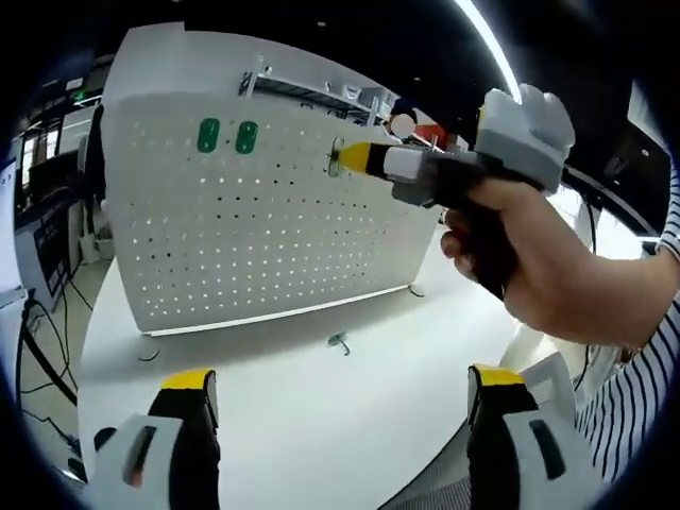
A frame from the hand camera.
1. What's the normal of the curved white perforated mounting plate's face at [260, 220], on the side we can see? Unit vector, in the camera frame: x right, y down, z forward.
x=0.55, y=0.46, z=-0.70
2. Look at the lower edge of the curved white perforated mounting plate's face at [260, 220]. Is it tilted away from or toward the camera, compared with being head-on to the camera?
away from the camera
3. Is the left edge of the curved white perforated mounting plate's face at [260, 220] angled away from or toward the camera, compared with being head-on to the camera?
toward the camera
